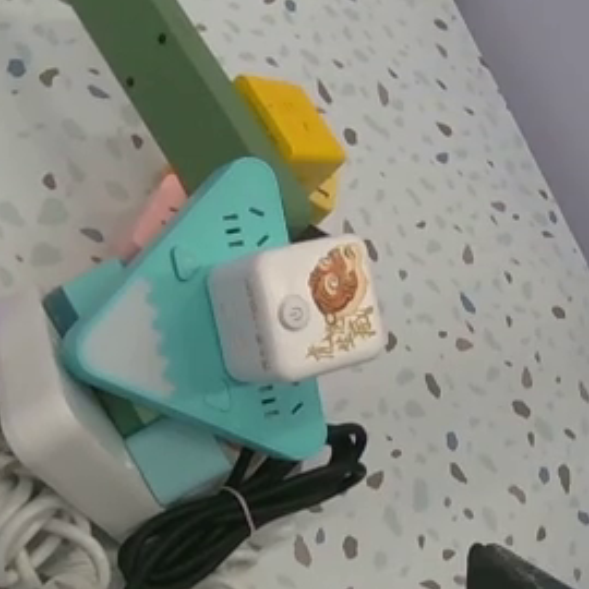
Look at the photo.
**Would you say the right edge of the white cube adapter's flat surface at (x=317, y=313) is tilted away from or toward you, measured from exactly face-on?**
away

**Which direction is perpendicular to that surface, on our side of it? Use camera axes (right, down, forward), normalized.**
(0.45, -0.10, -0.89)

